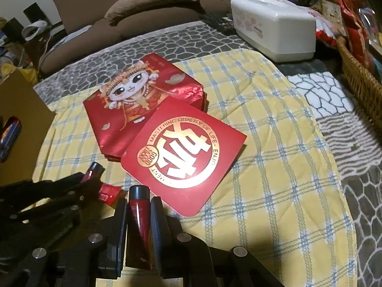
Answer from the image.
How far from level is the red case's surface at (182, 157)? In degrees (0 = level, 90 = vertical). 15 degrees.
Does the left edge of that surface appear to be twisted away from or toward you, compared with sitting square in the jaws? Away.
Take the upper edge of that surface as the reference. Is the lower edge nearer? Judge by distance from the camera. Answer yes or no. Yes.
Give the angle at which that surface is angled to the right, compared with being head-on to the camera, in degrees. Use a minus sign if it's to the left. -9
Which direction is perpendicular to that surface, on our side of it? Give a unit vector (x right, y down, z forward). x=-0.11, y=-0.39, z=-0.91
